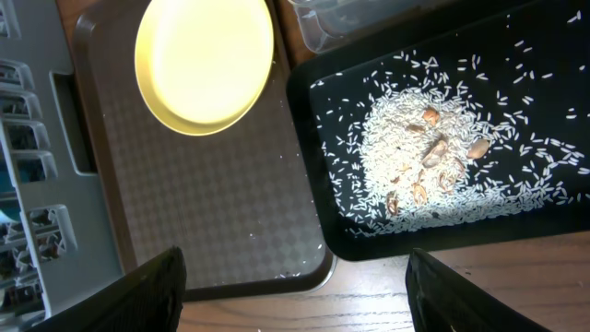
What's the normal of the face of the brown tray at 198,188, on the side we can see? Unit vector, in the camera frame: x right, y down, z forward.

[-0.34, 0.07, -0.94]

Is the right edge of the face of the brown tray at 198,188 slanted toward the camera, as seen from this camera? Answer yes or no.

yes

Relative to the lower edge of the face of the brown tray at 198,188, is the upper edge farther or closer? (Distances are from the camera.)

closer

